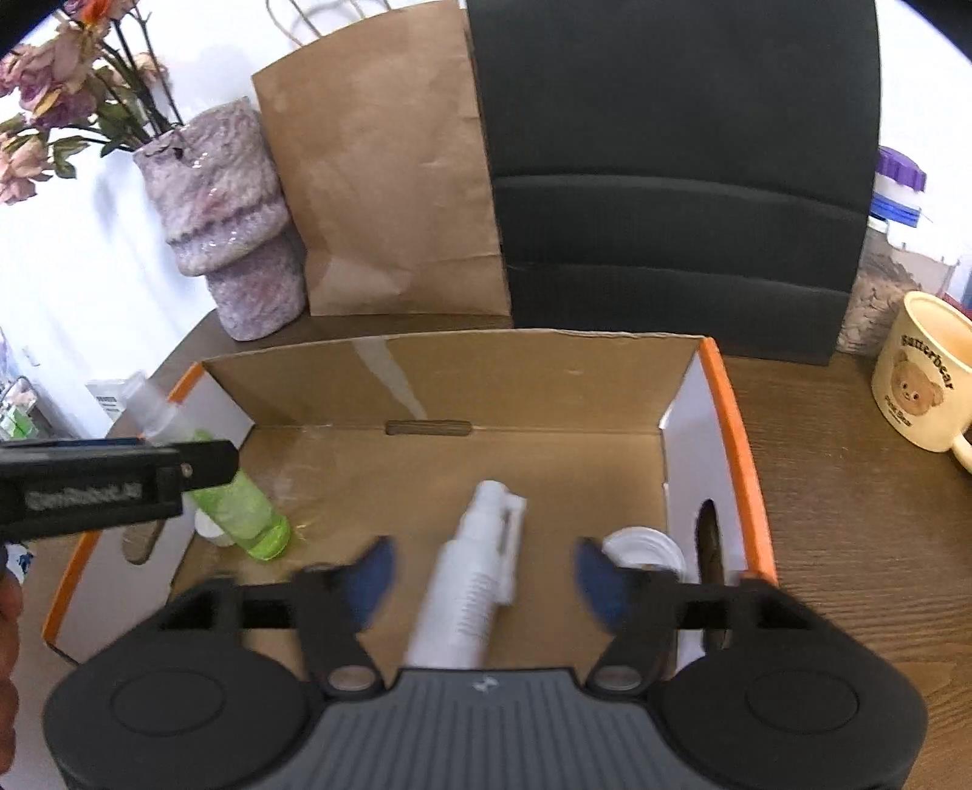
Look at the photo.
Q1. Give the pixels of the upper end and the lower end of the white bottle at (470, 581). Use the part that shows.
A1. (505, 485) and (435, 676)

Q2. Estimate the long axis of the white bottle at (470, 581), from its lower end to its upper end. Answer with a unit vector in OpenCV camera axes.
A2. x=0.30, y=-0.64, z=0.71

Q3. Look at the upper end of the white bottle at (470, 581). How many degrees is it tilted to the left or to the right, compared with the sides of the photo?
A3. 20 degrees to the right

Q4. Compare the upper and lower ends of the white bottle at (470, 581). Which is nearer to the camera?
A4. the lower end

